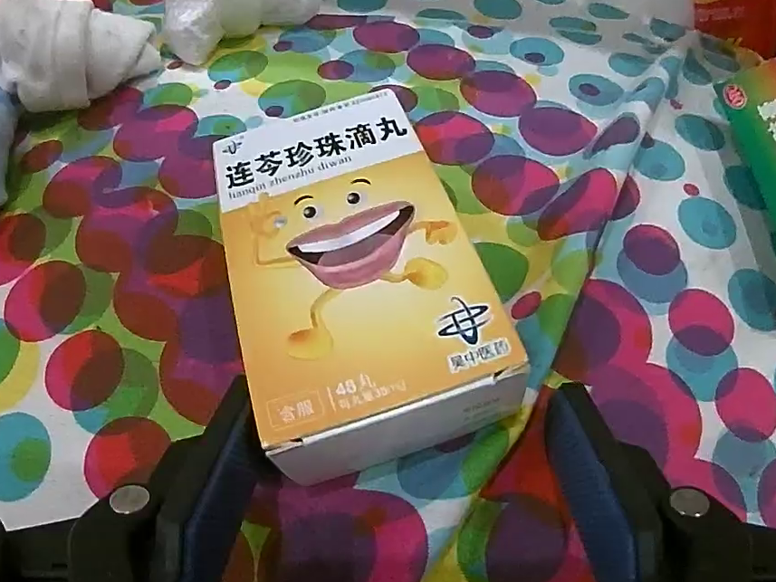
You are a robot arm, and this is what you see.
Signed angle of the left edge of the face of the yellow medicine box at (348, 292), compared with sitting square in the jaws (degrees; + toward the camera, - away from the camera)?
-4
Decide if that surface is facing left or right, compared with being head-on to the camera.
Left.
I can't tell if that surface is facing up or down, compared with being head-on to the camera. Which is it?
Up.
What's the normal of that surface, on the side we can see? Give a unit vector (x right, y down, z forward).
[-0.10, -0.53, -0.84]
